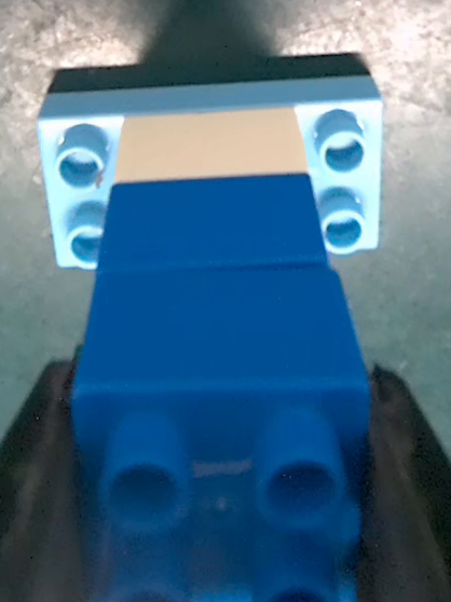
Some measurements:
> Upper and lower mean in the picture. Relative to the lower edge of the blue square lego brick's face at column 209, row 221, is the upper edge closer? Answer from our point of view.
Nope
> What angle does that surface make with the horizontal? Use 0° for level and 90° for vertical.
89°
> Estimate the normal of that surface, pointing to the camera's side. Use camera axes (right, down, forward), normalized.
x=-0.01, y=-0.75, z=-0.67
